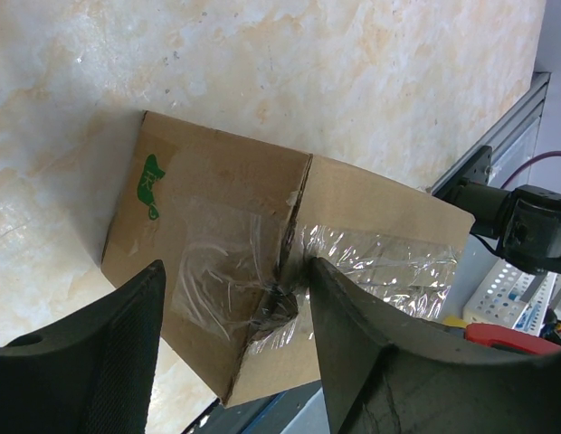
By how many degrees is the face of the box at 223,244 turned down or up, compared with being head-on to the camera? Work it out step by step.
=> Normal (right, down, forward): (-0.62, -0.14, -0.77)
Result: up by 8 degrees
